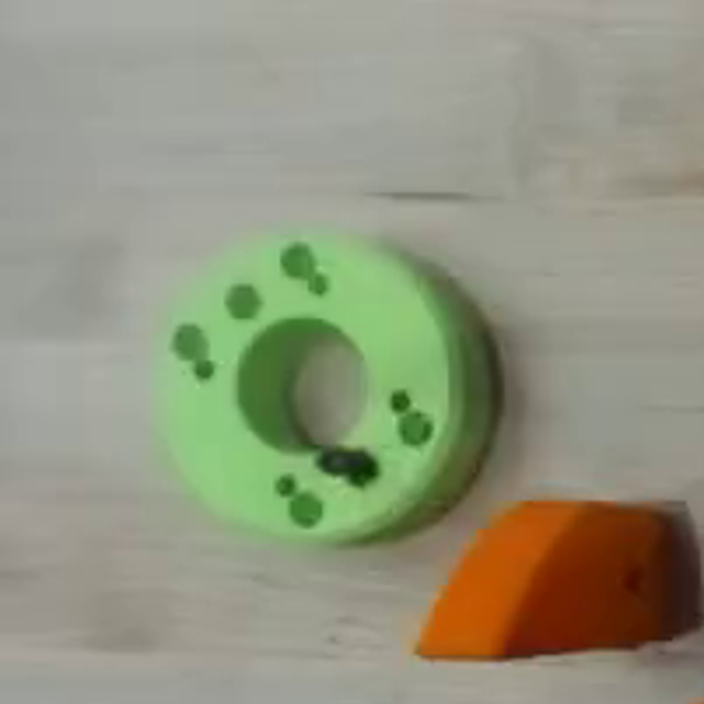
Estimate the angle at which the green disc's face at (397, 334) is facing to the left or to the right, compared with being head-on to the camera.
32 deg left.

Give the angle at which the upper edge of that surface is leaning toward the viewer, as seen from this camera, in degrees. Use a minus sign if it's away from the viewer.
-11

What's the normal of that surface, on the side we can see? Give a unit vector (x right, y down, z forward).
[-0.55, -0.15, -0.82]

